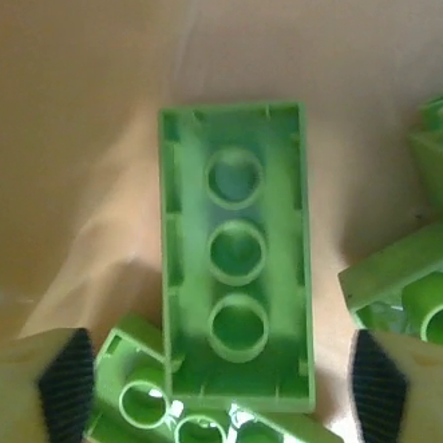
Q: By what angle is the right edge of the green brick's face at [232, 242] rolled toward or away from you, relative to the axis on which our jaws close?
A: 7 degrees toward
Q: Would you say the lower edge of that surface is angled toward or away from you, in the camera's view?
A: away
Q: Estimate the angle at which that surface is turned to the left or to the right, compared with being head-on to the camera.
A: 6 degrees left
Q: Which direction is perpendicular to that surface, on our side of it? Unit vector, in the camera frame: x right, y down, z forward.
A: [-0.12, 0.15, -0.98]
